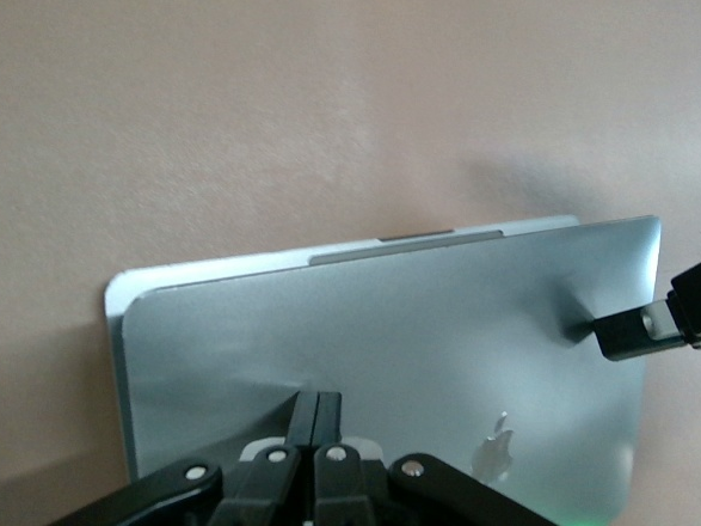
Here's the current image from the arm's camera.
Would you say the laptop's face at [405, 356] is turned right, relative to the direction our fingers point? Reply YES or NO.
YES
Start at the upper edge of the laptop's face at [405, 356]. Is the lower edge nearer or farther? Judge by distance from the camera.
Farther.
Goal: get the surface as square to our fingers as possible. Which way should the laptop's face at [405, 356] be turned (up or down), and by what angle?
0°.
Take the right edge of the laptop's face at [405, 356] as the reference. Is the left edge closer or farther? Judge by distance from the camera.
Closer.
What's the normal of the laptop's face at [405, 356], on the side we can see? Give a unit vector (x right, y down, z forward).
(0.48, 0.11, -0.87)
